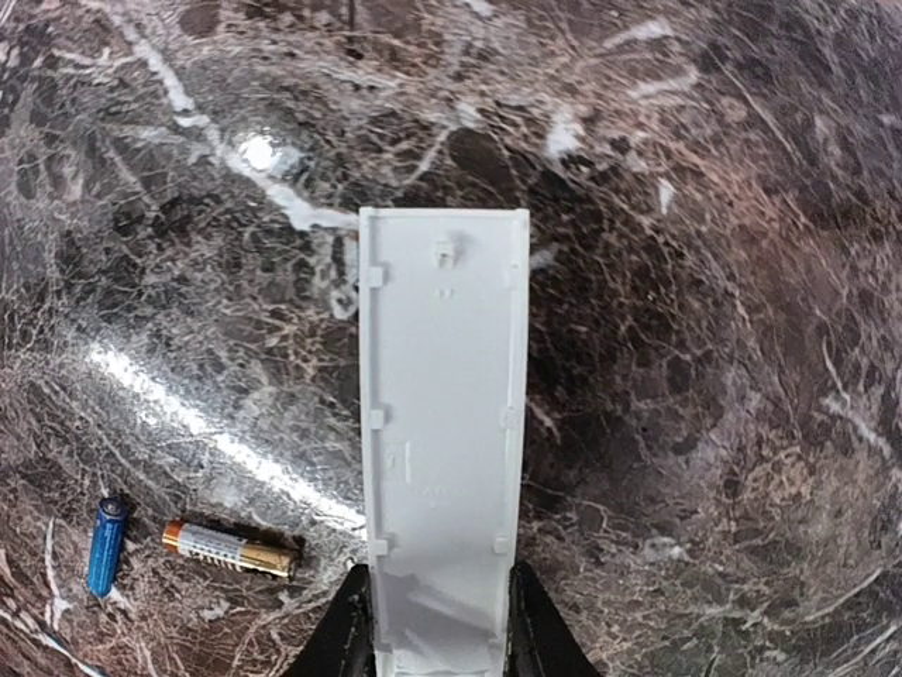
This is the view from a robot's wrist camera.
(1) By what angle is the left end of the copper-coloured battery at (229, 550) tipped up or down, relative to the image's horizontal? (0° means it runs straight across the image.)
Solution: Up by 15°
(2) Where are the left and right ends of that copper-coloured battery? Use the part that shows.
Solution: (163, 531) and (296, 566)
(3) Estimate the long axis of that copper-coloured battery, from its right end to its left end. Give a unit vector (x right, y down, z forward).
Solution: (-0.99, -0.13, -0.01)
